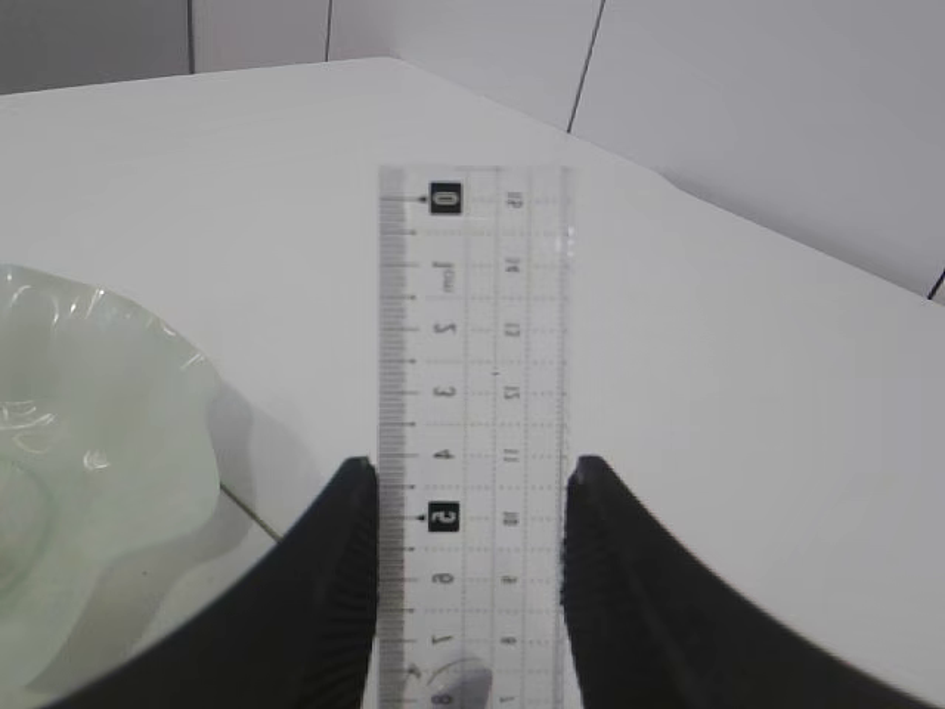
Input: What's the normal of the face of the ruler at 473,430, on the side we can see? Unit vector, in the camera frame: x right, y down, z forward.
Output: [0.10, 0.09, -0.99]
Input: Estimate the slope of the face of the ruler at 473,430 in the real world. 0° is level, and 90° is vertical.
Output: 59°
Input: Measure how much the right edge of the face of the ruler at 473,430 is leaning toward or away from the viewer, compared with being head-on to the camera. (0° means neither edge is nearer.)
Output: away by 6°
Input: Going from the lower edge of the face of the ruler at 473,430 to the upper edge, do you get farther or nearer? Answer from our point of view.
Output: nearer
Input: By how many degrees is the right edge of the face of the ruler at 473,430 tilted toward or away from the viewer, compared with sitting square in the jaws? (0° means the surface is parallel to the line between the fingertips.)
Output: away by 4°
